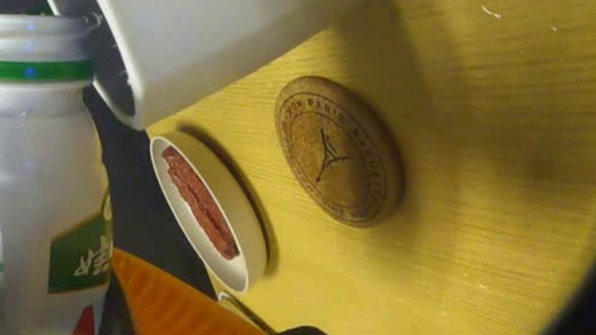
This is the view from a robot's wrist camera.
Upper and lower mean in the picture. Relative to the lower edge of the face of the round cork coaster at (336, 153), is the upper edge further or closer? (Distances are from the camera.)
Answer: Closer
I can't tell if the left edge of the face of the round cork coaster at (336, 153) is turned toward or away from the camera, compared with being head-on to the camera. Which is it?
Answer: Away
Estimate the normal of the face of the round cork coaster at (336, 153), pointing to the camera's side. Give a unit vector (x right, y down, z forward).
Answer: (-0.74, 0.49, -0.46)
